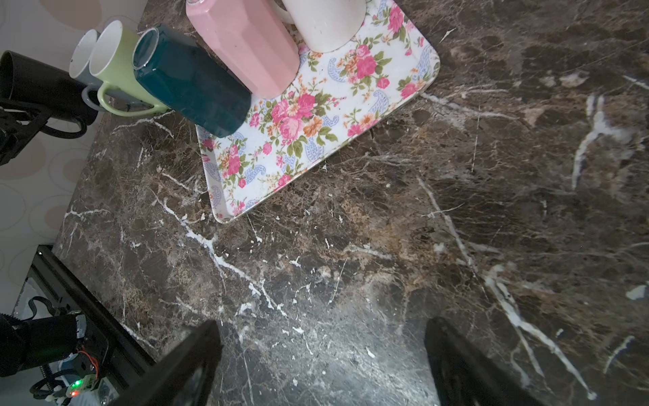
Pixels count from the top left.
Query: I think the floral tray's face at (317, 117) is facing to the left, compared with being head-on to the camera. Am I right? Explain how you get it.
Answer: Normal (right, down, forward): x=-0.41, y=-0.20, z=-0.89
Result: yes
